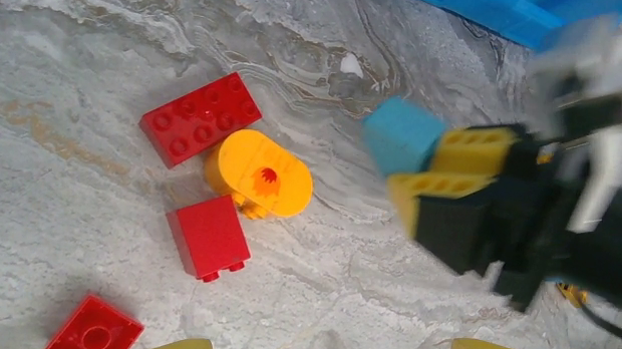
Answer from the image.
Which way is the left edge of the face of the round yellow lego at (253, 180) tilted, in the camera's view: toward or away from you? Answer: toward me
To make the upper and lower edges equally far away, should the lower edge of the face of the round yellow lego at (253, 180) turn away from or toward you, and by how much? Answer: turn it away from me by 7°
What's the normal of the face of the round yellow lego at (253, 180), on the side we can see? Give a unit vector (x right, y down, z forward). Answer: (0.48, -0.13, -0.87)
